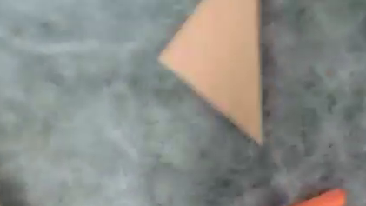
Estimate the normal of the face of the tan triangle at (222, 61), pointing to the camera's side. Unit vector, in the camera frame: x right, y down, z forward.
[-0.17, 0.17, -0.97]
